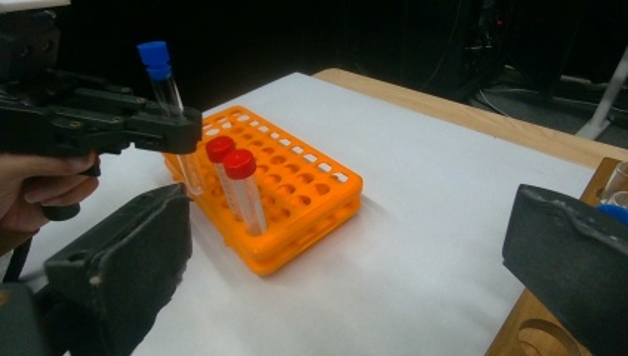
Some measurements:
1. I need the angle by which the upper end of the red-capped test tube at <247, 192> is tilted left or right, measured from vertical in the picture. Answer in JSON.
{"direction": "left", "degrees": 15}
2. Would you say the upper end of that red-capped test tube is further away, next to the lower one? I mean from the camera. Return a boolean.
false
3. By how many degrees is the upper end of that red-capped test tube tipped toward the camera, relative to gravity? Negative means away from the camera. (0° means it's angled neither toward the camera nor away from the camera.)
5
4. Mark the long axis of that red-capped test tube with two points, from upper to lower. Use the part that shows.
<235, 149> and <258, 234>
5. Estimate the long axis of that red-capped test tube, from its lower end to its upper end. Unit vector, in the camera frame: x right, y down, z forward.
x=-0.06, y=-0.74, z=-0.67
